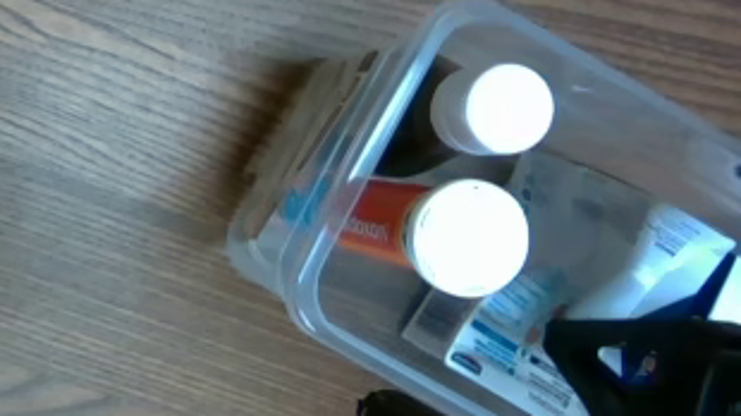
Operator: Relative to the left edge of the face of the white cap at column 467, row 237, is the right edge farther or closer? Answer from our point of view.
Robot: farther
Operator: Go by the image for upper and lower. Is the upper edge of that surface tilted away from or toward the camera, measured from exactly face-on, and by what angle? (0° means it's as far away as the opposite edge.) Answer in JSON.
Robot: {"direction": "toward", "degrees": 5}
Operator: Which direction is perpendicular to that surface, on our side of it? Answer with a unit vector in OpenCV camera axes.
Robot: (0.41, 0.05, -0.91)
